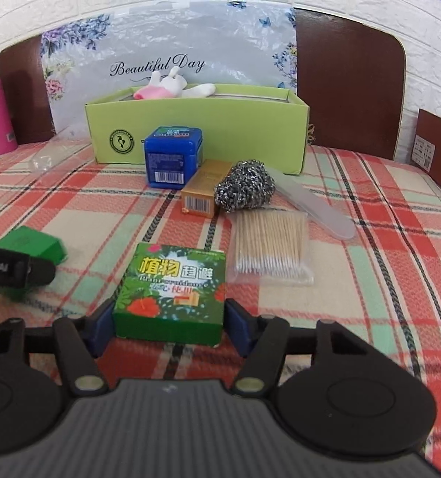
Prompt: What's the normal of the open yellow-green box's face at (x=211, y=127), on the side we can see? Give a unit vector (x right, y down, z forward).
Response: [-0.13, 0.63, -0.77]

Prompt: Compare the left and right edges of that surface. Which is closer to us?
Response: The right edge.

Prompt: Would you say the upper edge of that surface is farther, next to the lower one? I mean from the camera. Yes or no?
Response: No.

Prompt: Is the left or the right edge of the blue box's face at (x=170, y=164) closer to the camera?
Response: The right edge.

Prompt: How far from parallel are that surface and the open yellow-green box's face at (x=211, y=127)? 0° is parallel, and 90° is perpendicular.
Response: 3°.

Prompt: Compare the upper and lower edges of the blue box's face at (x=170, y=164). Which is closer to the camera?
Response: The upper edge.

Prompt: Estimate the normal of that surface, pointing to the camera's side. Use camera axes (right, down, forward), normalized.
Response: [-0.10, 0.60, -0.79]

